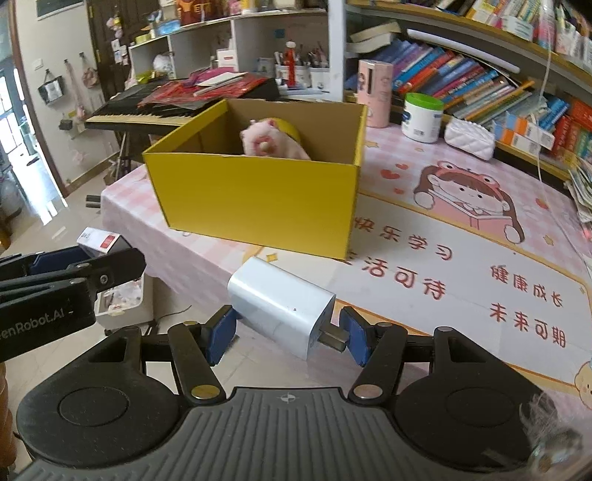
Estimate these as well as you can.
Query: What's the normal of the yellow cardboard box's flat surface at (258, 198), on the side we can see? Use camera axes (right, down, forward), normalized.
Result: (-0.26, 0.68, -0.69)
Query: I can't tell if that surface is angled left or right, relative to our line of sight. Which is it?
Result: Left.
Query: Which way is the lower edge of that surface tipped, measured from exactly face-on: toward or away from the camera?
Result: Away from the camera.
